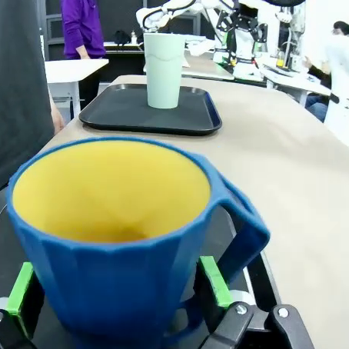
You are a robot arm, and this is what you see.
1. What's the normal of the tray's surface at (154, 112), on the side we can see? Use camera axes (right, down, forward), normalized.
(0.10, -0.87, -0.49)
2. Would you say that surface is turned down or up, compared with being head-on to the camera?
up
